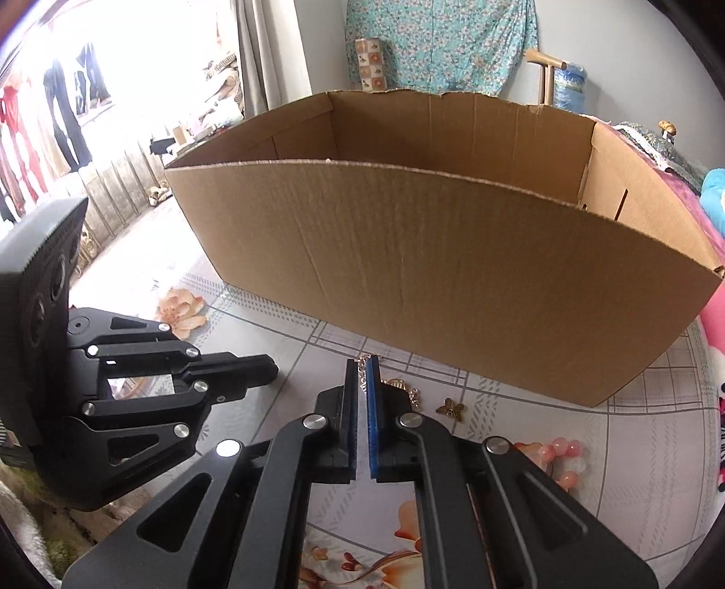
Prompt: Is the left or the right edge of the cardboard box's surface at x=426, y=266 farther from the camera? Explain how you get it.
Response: Normal (right, down, forward): [-0.44, 0.74, -0.51]
Result: Left.

